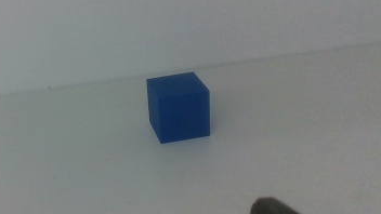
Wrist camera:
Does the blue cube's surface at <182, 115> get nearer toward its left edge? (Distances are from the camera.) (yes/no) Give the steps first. Normal (right, down, forward): (0.25, 0.49, -0.83)
Result: yes
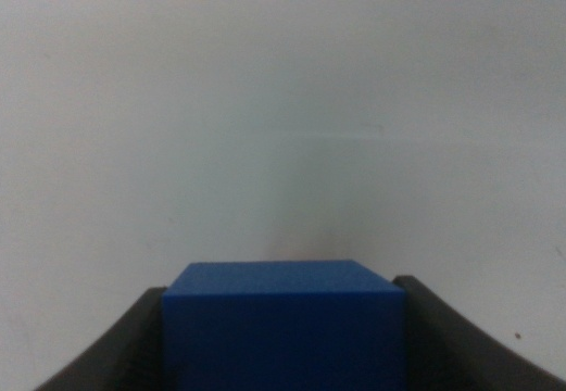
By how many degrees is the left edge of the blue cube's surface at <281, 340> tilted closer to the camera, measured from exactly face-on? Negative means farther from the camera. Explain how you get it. Normal (right, down, forward): (0.10, -0.08, -0.99)
Result: 6
